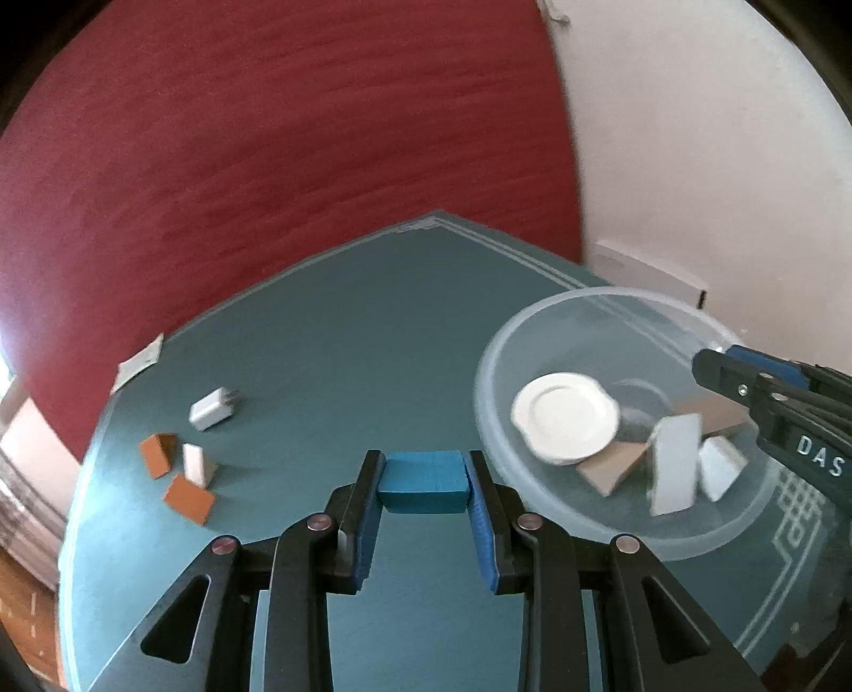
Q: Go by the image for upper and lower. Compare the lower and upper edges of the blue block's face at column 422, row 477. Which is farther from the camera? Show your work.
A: Normal (right, down, forward): [-0.05, -0.95, -0.32]
Result: Upper.
